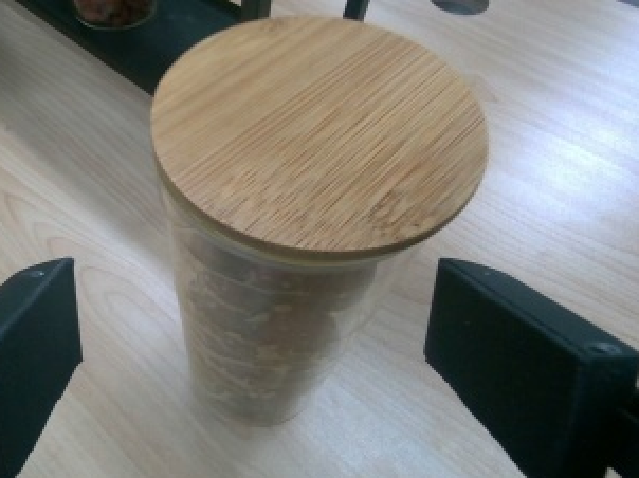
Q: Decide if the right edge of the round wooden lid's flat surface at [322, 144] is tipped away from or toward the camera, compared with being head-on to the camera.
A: Away
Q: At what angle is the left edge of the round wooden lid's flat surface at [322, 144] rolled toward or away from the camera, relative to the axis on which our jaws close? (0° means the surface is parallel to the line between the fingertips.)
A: Away by 1 deg
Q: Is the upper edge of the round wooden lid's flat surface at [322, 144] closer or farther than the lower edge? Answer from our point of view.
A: Farther
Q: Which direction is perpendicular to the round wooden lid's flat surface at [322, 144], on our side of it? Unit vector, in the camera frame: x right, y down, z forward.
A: x=0.17, y=-0.54, z=-0.83
